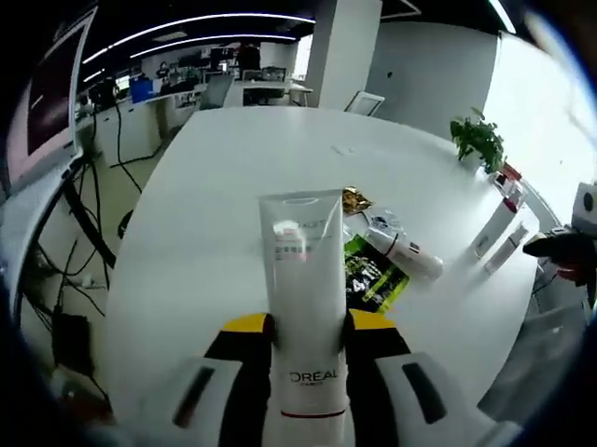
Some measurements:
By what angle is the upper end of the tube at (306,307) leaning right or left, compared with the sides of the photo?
Left by 1°
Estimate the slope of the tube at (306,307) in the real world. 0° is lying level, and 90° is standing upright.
34°
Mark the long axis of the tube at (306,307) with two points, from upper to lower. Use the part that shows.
(303,190) and (307,420)
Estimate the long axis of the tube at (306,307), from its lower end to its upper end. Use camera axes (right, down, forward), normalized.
(-0.02, -0.98, 0.19)
